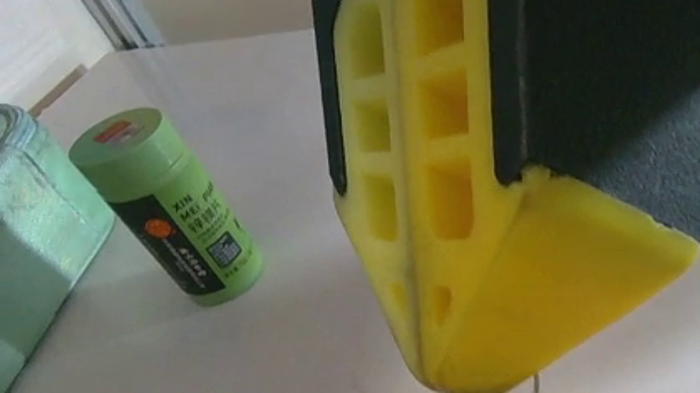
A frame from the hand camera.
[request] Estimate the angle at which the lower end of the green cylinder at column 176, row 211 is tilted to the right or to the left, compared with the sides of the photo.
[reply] Right by 37 degrees
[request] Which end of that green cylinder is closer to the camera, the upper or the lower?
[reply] Upper
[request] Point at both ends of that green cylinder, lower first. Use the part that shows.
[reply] column 238, row 295 and column 107, row 118
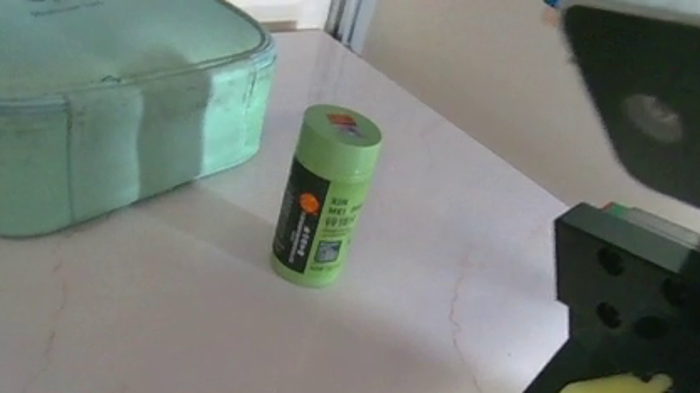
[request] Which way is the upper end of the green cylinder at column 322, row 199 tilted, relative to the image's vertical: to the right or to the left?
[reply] Right
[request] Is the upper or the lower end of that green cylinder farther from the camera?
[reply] Lower
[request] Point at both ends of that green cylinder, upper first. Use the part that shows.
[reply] column 347, row 109 and column 298, row 283
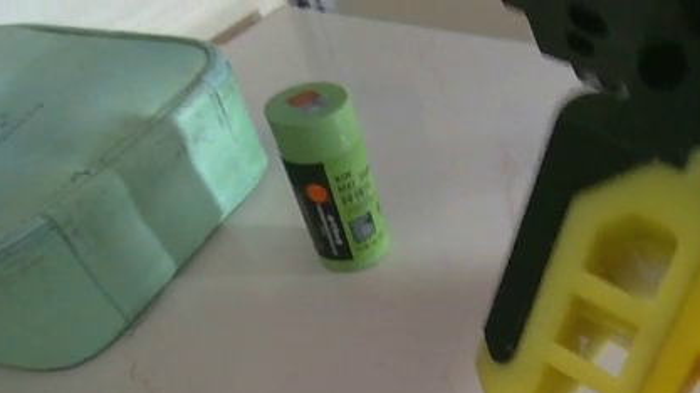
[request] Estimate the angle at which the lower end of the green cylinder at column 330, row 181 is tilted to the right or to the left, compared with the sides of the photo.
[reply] Right by 19 degrees
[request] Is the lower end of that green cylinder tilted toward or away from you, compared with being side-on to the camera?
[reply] Away
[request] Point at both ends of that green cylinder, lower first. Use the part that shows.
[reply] column 360, row 268 and column 297, row 85
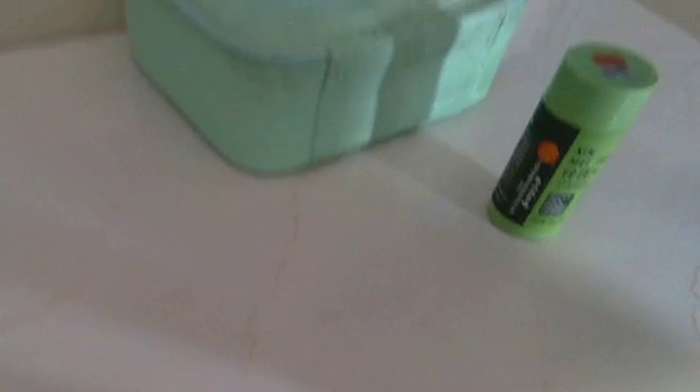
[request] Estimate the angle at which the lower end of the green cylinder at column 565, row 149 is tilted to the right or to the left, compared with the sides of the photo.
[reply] Left by 32 degrees
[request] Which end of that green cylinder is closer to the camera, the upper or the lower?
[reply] Upper
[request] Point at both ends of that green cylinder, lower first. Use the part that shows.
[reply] column 513, row 234 and column 627, row 49
